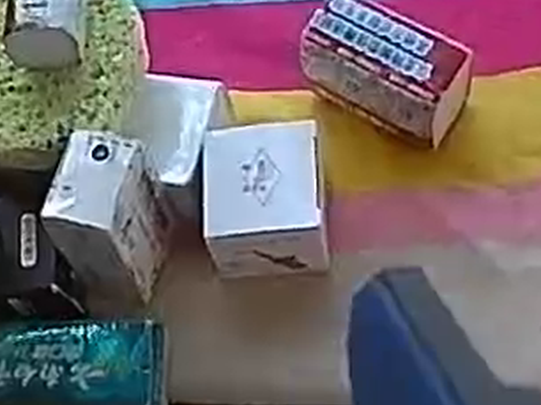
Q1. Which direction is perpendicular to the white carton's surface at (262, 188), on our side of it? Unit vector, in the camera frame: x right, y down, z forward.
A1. (-0.15, -0.39, -0.91)

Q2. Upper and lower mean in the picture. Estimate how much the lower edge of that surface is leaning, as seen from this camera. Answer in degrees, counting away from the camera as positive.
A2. -24

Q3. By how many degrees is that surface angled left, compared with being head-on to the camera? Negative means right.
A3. 10

